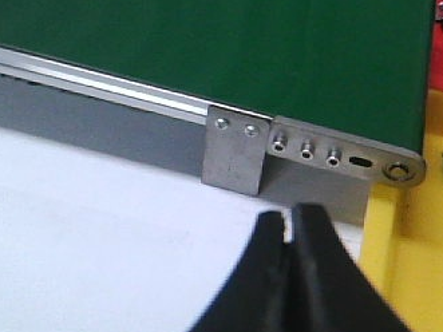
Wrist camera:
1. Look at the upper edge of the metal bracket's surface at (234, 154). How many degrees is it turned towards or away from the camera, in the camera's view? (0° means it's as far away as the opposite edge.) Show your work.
Normal (right, down, forward): (-0.27, 0.78, -0.57)
Result: 53 degrees towards
